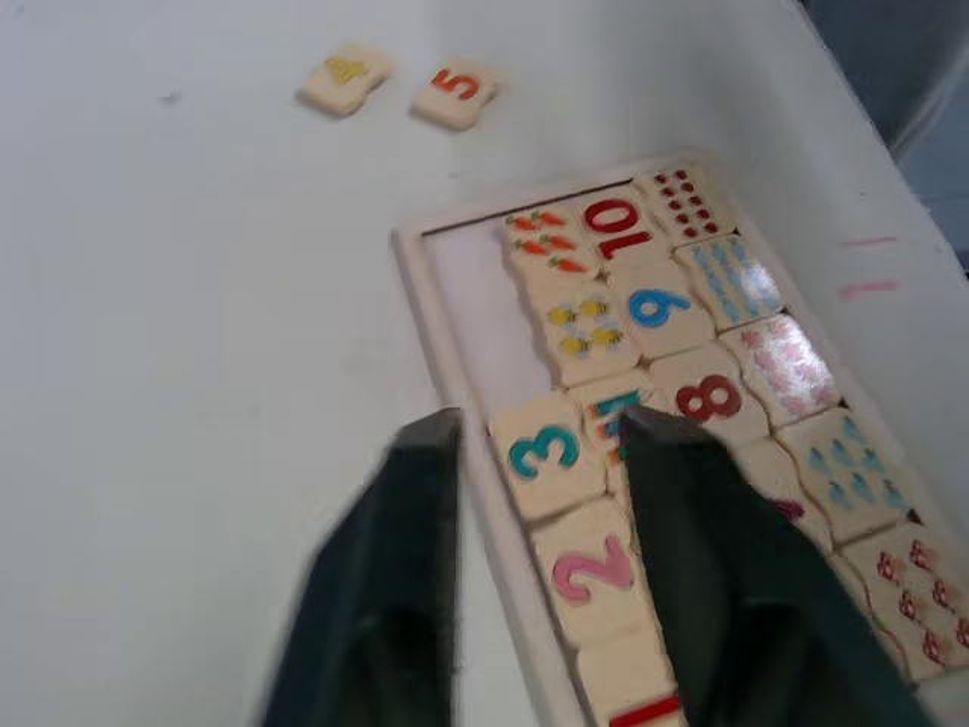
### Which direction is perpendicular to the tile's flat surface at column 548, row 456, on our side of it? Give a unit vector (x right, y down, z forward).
(-0.01, -0.44, -0.90)

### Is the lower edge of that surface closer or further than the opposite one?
closer

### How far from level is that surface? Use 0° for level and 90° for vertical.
1 degree

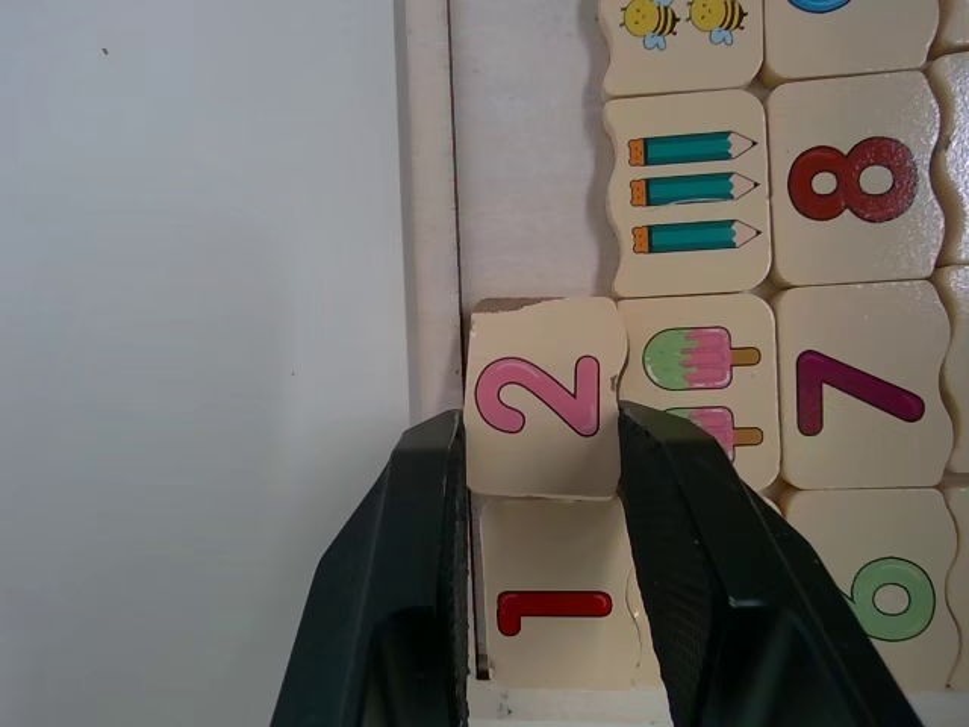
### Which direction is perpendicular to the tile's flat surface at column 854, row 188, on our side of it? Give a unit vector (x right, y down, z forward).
(-0.12, 0.03, -0.99)

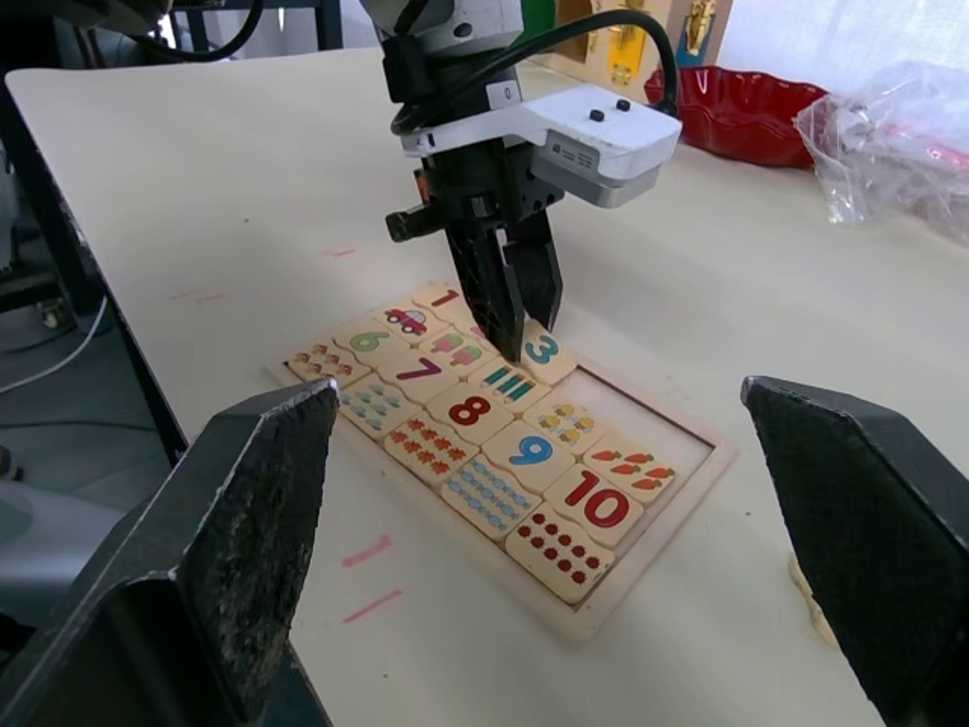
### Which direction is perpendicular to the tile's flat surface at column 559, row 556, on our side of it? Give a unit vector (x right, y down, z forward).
(0.07, -0.77, -0.64)

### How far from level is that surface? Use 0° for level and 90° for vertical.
0 degrees

